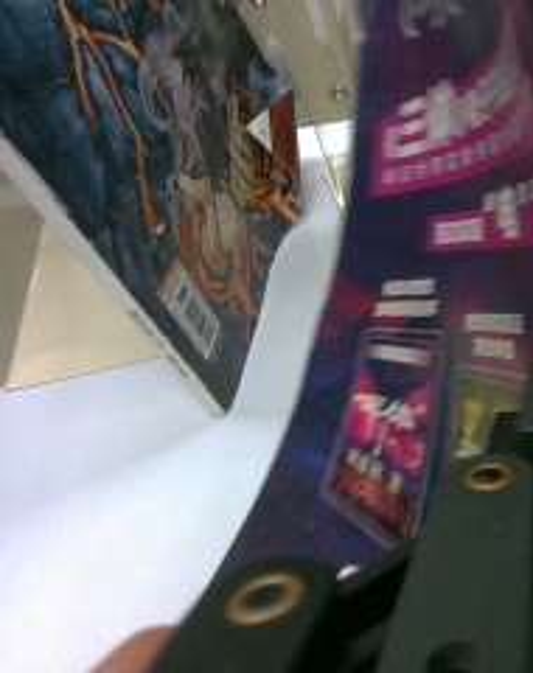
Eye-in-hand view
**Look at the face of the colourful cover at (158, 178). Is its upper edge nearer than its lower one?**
No.

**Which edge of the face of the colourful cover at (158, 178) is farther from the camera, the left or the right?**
The right edge.

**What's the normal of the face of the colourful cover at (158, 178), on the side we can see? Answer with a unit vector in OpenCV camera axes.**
(0.93, -0.10, -0.36)

